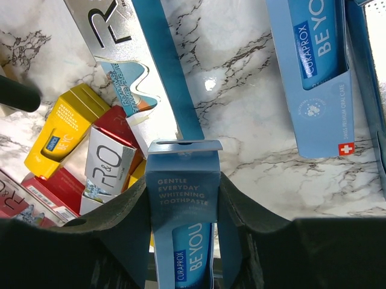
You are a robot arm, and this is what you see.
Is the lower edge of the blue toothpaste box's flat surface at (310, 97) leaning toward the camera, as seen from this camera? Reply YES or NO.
NO
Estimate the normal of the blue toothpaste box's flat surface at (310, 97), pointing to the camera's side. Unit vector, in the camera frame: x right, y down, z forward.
x=-0.31, y=0.60, z=-0.74
